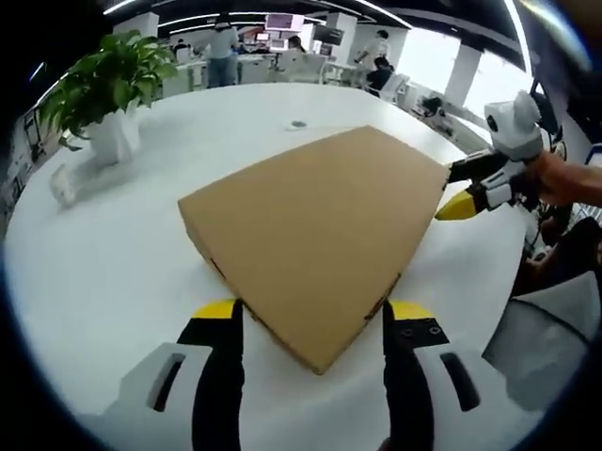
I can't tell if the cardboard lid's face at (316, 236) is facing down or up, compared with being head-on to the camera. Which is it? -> Up.
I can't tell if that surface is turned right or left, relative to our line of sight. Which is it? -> Right.
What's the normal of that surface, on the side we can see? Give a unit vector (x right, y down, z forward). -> x=0.10, y=-0.60, z=-0.79
